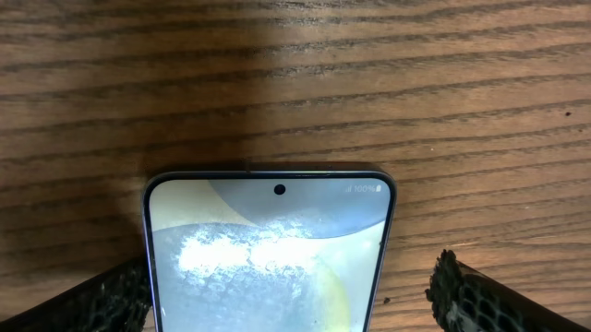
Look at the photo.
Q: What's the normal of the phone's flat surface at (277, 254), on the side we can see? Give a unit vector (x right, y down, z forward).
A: [0.17, 0.33, -0.93]
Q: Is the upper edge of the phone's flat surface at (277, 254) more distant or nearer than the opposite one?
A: Nearer
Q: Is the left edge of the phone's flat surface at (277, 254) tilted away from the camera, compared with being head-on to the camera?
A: Nope
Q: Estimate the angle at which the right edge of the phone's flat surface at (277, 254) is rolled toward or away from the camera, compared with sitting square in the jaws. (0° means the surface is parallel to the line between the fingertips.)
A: 10 degrees away
